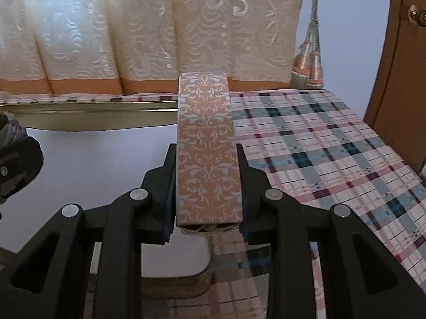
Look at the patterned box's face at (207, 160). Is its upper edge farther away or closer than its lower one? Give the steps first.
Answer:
Normal (right, down, forward): x=0.00, y=-0.42, z=-0.91
Result: farther away
